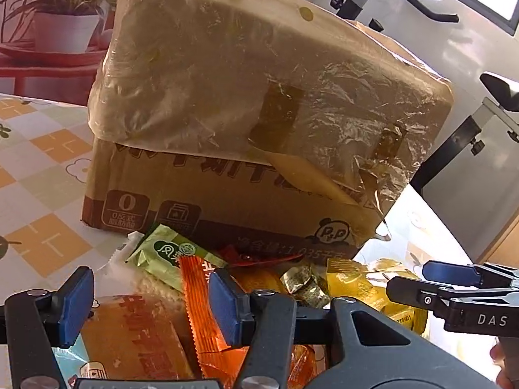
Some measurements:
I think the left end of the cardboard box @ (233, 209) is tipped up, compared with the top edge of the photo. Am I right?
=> Yes
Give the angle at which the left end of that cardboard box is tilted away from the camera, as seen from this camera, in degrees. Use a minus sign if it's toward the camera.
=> -27
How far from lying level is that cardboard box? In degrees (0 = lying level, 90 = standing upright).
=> 2 degrees
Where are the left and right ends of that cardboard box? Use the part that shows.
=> (87, 176) and (377, 240)
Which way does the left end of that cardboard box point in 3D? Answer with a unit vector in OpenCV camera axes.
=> [-0.88, -0.21, -0.44]
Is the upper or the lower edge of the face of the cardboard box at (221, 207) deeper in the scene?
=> The lower edge
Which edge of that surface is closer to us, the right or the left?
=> The left edge
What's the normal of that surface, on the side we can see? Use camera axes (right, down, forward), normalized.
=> [0.21, 0.64, -0.74]
